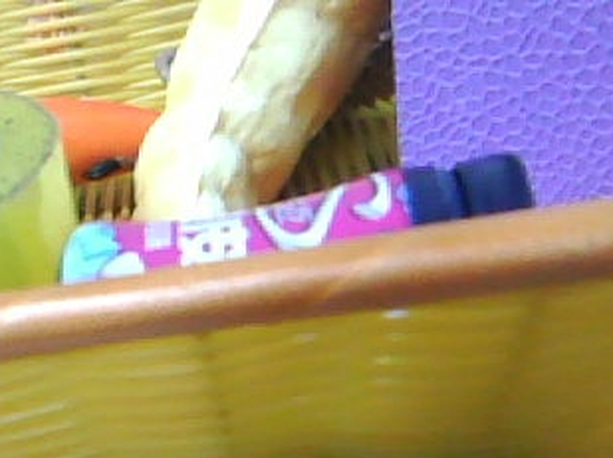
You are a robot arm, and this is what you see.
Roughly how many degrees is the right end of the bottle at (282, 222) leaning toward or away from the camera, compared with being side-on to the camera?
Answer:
1 degree toward
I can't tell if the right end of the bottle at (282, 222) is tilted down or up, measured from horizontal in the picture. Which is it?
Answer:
Up
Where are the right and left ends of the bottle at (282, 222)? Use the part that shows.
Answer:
(531, 176) and (59, 263)
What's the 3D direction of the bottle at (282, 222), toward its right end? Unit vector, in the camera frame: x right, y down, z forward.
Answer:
x=0.99, y=-0.15, z=0.01
